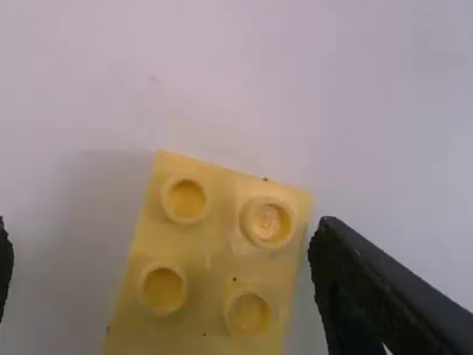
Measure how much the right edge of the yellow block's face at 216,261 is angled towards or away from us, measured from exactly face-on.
7° away from us
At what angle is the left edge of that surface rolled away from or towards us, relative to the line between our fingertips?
0°
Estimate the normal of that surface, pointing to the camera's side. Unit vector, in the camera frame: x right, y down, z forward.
(0.16, -0.03, -0.99)
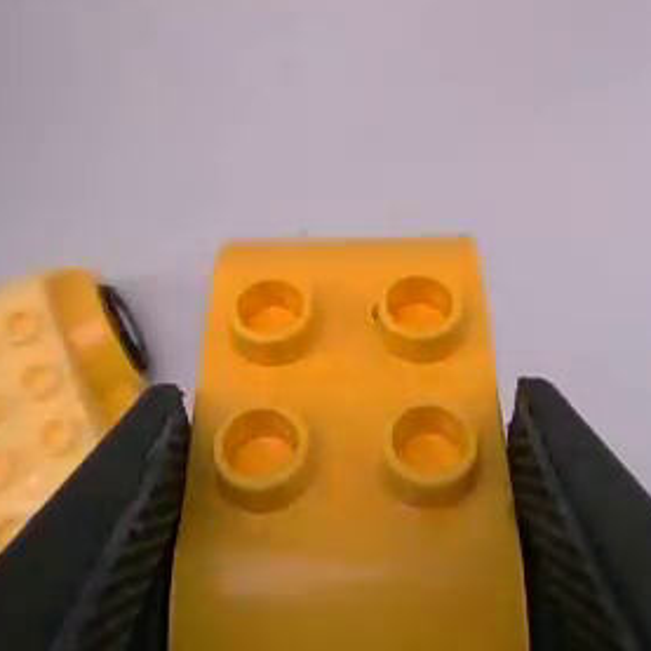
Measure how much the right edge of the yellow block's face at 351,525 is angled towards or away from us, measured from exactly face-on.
0°
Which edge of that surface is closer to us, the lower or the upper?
the lower edge
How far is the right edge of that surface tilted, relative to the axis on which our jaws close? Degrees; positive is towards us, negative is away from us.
0
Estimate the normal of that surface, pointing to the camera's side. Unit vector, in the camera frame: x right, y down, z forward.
(-0.03, -0.52, -0.85)
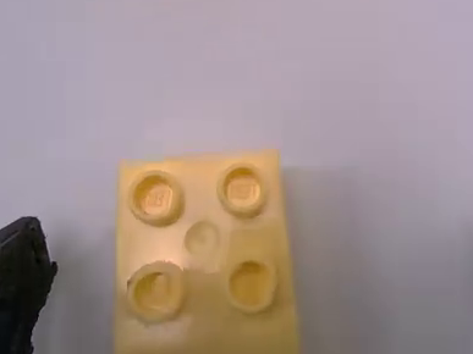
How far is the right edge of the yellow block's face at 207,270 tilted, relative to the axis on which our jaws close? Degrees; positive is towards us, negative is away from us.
-6
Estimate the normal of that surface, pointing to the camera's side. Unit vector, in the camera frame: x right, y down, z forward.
(0.04, -0.17, -0.98)
